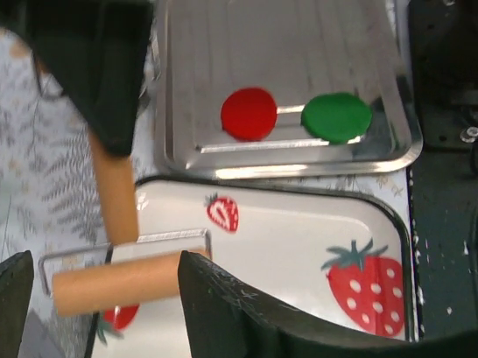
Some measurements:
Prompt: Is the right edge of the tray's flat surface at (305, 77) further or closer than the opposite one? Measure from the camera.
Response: Further

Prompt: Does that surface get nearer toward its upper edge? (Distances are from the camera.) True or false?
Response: False

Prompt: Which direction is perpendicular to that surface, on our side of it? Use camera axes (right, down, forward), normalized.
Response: [0.07, -0.45, -0.89]

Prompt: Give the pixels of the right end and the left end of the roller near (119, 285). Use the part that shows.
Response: (185, 270) and (54, 299)

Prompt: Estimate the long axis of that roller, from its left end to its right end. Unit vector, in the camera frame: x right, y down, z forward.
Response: [0.92, -0.20, 0.34]

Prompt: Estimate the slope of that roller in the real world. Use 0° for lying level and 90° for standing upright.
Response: 8°

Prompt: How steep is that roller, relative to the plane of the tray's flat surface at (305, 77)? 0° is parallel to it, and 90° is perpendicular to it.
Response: 9°

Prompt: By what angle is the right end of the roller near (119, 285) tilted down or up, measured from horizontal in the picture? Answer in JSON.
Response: {"direction": "up", "degrees": 12}

